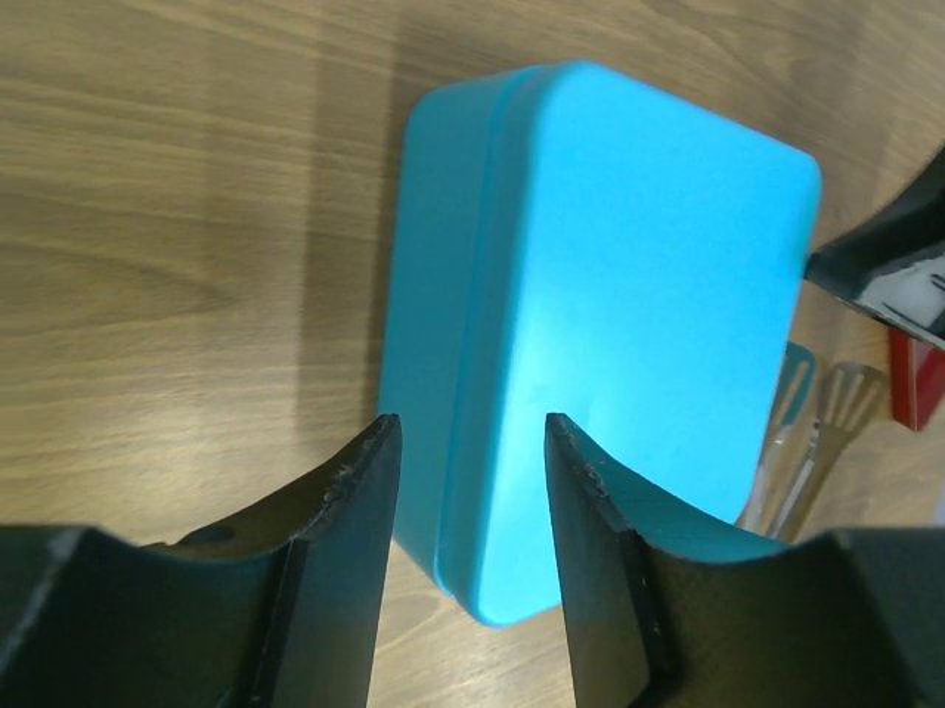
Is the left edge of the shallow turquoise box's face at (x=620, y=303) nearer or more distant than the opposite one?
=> nearer
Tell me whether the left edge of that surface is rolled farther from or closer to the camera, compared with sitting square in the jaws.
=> closer to the camera
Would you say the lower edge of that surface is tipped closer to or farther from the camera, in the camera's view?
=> farther from the camera
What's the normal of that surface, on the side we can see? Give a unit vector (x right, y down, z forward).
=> [0.59, 0.24, -0.77]
